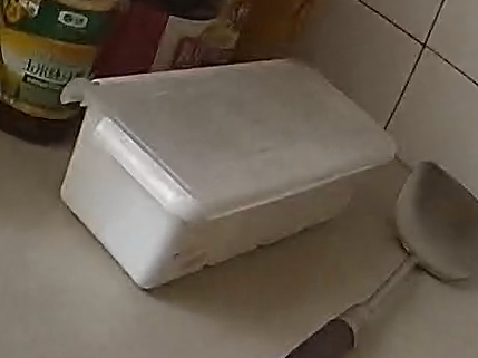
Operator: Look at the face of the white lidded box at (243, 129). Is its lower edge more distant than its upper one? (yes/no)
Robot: No.
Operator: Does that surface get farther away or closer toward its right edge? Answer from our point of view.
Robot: Farther away.
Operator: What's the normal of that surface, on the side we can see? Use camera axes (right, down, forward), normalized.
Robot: (0.41, -0.79, -0.46)
